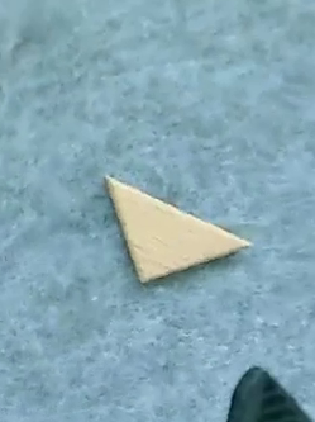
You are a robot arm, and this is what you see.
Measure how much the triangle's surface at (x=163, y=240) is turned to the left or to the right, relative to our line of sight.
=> To the right by 13 degrees
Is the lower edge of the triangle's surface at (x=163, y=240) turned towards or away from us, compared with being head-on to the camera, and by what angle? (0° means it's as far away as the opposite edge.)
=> Away from us by 8 degrees
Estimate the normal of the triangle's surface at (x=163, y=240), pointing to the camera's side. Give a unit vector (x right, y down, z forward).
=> x=0.21, y=0.08, z=-0.97
